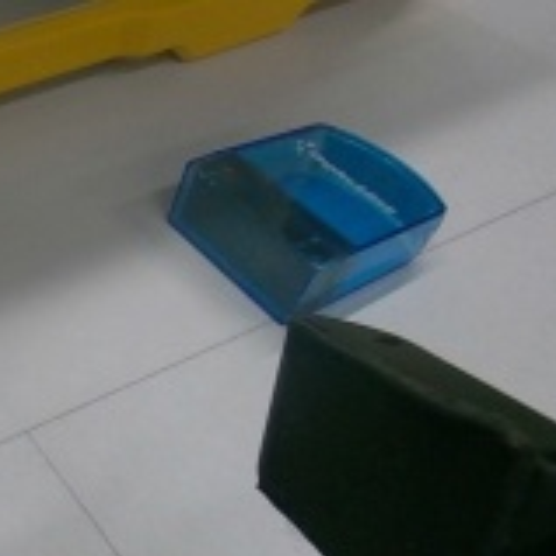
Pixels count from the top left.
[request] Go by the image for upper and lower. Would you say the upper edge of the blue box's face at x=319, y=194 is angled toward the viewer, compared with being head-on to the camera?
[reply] No.
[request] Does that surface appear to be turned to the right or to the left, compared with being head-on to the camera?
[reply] To the right.
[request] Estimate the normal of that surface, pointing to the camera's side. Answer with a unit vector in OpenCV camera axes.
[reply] (0.39, -0.70, -0.60)
